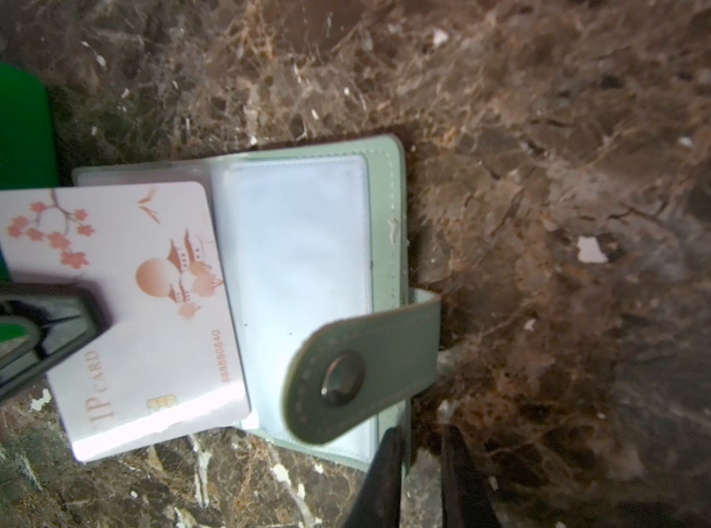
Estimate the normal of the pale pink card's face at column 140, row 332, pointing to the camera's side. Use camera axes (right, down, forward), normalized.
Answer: (0.24, 0.08, -0.97)
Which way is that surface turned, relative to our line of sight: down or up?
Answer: down
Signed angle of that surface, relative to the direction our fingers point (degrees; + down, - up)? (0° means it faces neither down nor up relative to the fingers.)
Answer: -19
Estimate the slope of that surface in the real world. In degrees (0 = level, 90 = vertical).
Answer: 45°
